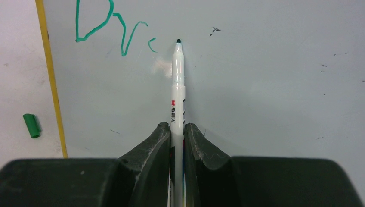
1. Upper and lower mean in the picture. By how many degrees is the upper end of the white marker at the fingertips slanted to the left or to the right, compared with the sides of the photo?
0 degrees
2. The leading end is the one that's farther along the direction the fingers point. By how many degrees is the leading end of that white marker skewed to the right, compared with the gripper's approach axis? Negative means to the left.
0
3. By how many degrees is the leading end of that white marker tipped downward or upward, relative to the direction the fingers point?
upward by 33 degrees
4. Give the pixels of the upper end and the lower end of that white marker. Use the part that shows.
x=178, y=39 and x=177, y=206
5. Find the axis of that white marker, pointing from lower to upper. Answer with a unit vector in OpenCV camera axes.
[0.00, -0.99, 0.13]
